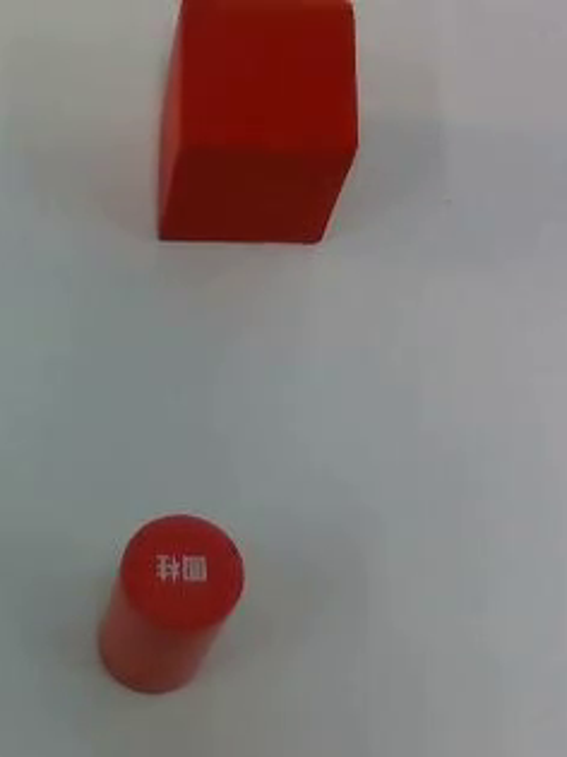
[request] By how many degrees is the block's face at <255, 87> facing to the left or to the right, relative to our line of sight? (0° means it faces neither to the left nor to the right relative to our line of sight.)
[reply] to the right by 8°
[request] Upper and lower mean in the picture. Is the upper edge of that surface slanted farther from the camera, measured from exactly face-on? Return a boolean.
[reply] true
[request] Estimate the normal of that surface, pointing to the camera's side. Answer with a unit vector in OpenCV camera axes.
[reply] (0.14, -0.46, -0.87)
